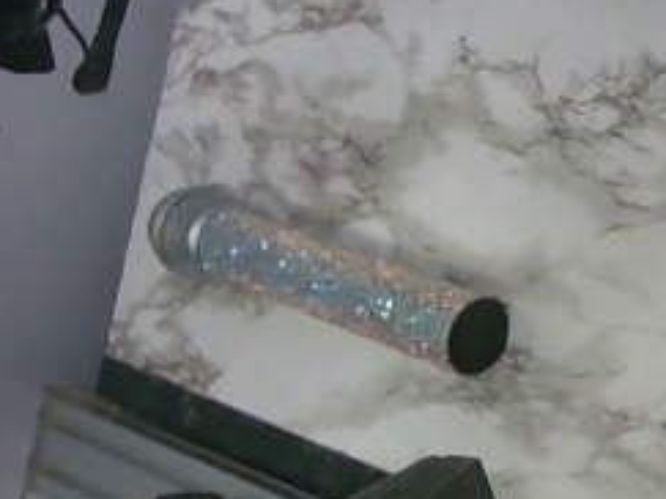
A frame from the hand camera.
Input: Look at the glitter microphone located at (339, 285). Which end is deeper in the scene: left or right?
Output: the left end
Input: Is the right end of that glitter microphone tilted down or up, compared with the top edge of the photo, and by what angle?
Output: 21 degrees down
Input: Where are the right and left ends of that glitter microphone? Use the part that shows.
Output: (505, 348) and (152, 214)
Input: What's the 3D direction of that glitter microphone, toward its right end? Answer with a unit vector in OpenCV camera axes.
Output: [0.59, 0.22, -0.77]
